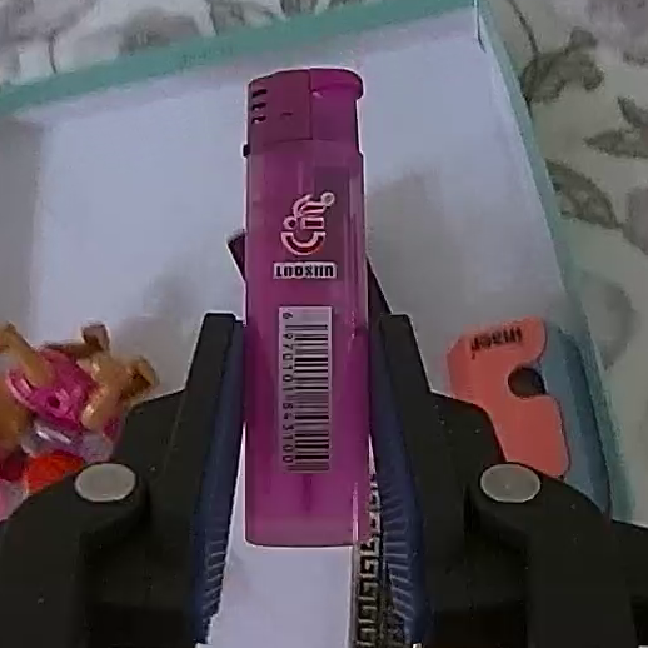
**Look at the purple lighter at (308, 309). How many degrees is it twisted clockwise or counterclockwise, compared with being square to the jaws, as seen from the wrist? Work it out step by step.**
Ends: upper (305, 68); lower (310, 549)
Axis, lower to upper (right, down, forward): [-0.02, -0.98, 0.17]
Fingers: [-0.03, -0.48, 0.88]
Result: 1 degree counterclockwise.

